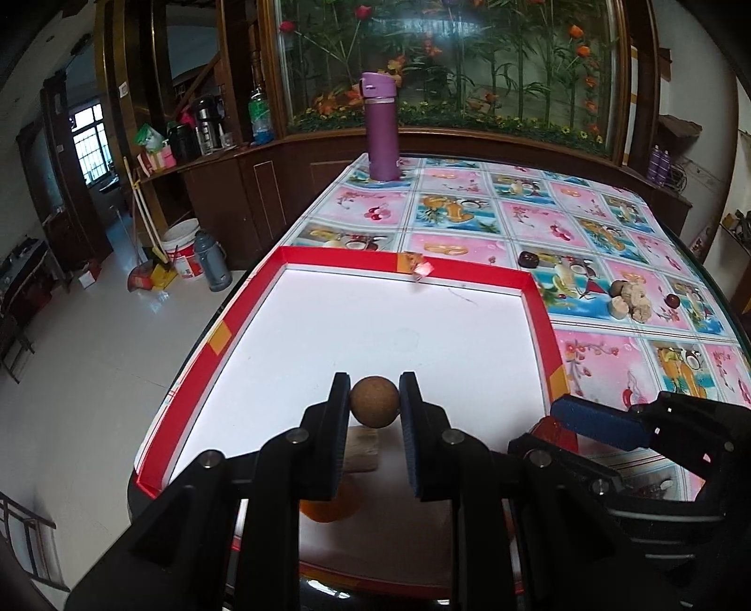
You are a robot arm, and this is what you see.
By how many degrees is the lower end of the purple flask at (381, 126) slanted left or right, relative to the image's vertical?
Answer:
5° right
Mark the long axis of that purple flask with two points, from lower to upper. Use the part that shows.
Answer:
(386, 181) and (377, 71)
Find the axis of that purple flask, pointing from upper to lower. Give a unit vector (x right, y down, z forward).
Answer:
[0.08, 0.73, 0.68]
